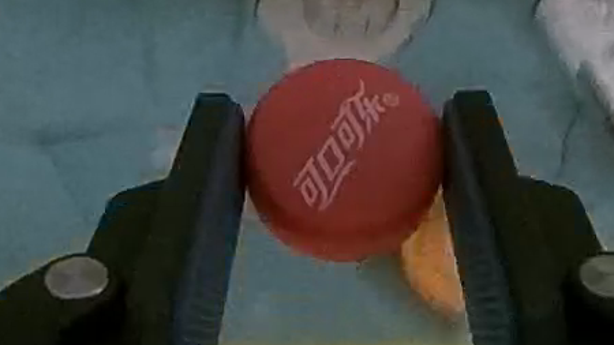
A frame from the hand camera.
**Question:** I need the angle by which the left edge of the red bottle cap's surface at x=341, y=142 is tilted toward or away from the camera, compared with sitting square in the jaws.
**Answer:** 4° away

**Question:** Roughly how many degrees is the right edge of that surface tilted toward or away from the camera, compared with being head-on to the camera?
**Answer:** 3° toward

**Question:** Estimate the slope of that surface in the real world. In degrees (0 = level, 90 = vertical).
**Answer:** 12°

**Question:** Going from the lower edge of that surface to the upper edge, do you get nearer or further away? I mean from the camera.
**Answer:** further away

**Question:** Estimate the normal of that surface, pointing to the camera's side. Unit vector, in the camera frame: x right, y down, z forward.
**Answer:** x=-0.09, y=-0.33, z=-0.94

